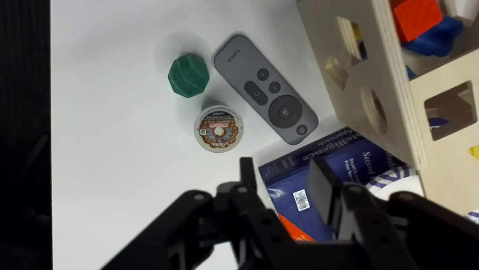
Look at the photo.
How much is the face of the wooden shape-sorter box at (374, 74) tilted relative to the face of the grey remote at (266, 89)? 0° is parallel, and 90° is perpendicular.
90°

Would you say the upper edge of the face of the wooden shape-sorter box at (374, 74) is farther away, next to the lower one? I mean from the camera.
Nope

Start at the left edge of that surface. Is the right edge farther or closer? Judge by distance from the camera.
Closer

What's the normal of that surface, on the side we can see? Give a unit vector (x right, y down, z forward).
x=-0.90, y=0.43, z=0.04

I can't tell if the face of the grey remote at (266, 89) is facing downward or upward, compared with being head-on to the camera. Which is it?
Down

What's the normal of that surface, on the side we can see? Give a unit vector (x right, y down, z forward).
x=0.10, y=0.30, z=-0.95

